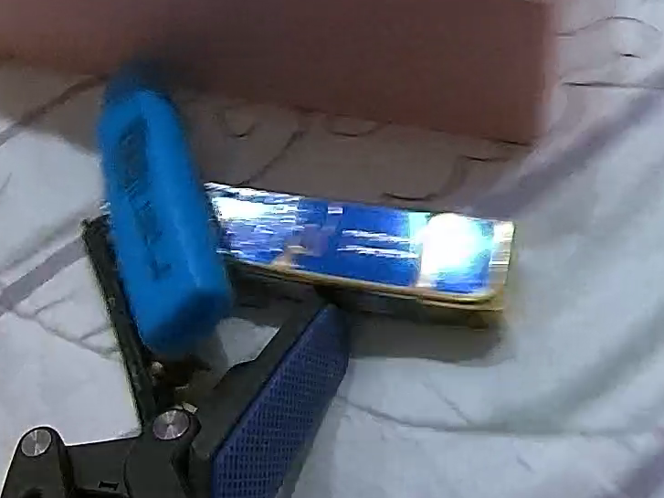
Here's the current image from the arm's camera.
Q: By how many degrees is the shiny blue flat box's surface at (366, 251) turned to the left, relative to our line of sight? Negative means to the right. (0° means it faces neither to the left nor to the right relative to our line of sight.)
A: 15
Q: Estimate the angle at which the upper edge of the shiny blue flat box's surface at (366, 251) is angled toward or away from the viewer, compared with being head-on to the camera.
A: 28 degrees away
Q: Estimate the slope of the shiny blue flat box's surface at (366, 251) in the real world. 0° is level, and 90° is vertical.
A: 1 degree
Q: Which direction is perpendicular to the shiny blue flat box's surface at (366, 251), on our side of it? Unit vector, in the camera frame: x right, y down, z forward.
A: [-0.28, -0.47, -0.84]
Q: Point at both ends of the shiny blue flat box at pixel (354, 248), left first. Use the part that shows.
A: (203, 219) and (509, 270)
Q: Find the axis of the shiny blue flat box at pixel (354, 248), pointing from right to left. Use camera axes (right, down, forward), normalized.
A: [-0.91, -0.14, 0.38]
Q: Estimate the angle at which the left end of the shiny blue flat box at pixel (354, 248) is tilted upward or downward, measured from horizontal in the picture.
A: 9 degrees up
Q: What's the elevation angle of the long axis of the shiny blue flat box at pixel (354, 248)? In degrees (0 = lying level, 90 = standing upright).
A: 1 degree
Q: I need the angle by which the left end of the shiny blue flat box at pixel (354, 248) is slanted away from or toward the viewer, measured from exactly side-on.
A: 22 degrees away
